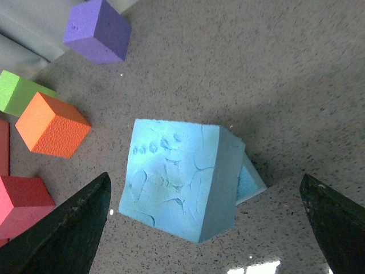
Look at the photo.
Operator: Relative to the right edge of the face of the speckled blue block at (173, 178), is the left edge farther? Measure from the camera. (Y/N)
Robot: Y
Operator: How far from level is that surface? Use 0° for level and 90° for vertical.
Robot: 2°.
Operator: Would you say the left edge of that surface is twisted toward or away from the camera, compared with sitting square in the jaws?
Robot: Away from the camera.
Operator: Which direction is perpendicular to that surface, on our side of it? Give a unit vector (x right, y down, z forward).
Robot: [-0.40, -0.27, -0.88]
